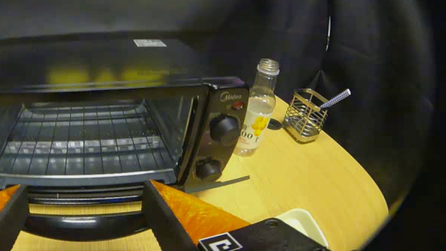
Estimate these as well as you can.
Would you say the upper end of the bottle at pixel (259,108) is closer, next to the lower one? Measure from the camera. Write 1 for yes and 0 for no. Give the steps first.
Ends: upper (268,58); lower (243,156)
Axis, lower to upper (right, down, forward): [0.21, -0.91, -0.34]
Result: 1

